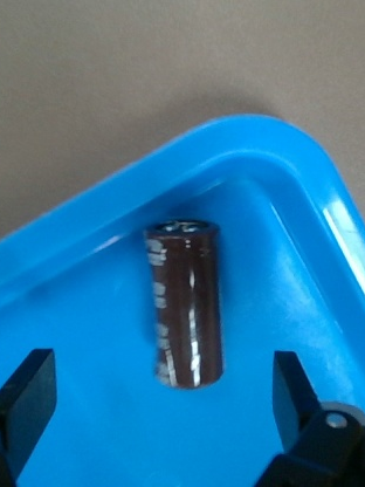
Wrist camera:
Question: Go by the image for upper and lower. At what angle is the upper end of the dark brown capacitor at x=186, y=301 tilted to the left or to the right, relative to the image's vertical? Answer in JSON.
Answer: {"direction": "left", "degrees": 3}

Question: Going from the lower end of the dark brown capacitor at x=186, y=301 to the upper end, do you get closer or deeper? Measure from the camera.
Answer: closer

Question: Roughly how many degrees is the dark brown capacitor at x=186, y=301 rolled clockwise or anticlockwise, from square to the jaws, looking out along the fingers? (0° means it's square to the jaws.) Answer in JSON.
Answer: {"direction": "anticlockwise", "degrees": 2}

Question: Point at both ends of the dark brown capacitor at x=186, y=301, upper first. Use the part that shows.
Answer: x=181, y=220 and x=191, y=388

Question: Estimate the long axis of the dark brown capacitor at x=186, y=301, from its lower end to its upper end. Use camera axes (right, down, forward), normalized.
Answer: [-0.06, -0.96, -0.27]

